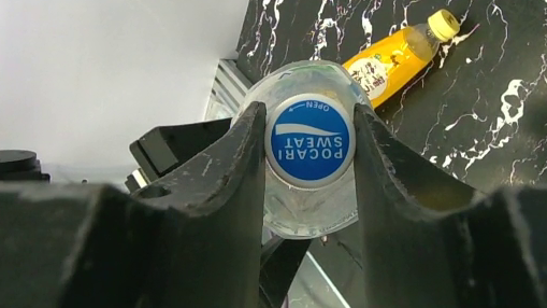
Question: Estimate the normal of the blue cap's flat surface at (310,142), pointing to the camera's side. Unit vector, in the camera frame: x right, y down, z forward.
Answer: (-0.07, 0.16, -0.98)

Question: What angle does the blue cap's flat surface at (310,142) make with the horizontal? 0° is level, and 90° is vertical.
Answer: 53°.

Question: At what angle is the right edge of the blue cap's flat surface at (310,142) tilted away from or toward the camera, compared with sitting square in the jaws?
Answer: 2° away from the camera.

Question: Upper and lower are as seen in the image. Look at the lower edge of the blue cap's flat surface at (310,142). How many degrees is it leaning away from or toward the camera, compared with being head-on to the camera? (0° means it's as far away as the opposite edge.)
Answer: 8° away from the camera.

